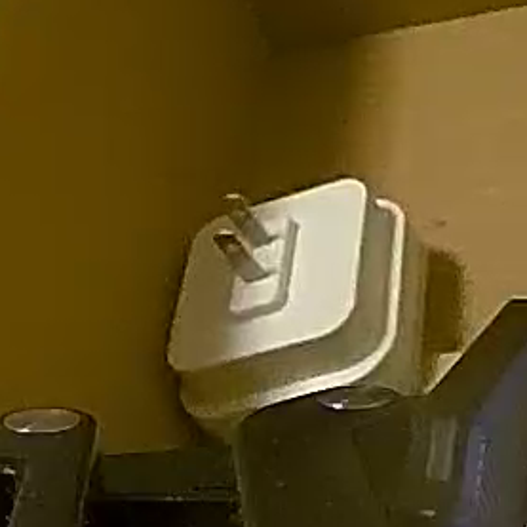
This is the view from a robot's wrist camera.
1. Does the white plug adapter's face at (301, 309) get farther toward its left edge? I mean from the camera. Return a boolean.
True
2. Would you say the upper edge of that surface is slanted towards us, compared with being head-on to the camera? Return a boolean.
False
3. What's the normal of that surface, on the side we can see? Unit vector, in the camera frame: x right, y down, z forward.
x=-0.43, y=-0.67, z=-0.61
